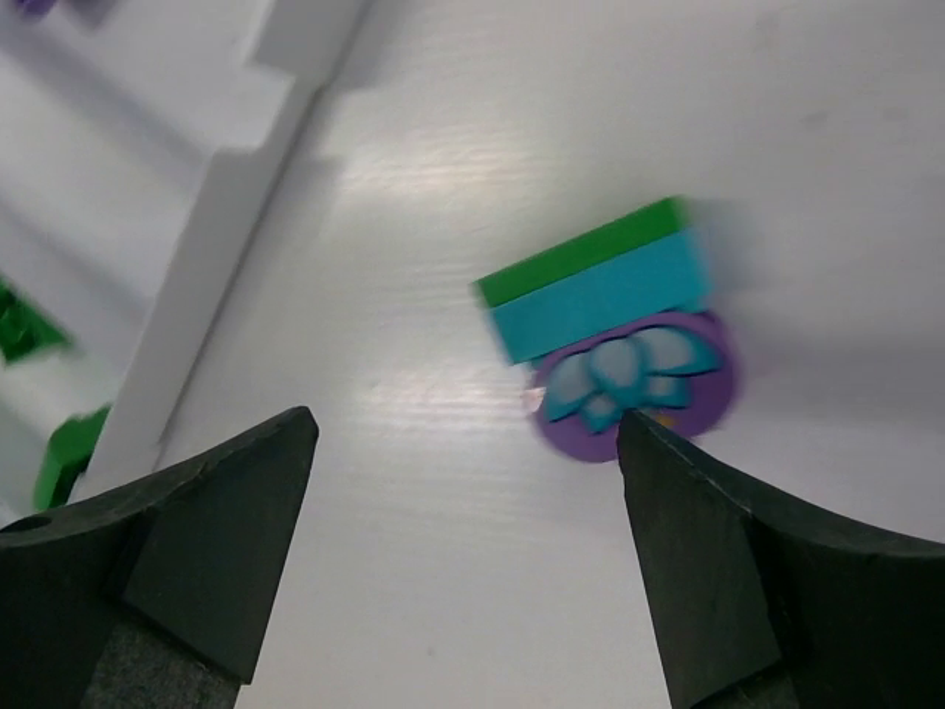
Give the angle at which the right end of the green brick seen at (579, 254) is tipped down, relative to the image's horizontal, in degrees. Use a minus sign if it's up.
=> -23
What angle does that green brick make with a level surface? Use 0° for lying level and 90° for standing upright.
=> 3 deg
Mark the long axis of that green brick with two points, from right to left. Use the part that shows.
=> (684, 210) and (481, 295)
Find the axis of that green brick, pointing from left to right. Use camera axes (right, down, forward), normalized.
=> x=0.88, y=-0.34, z=-0.34
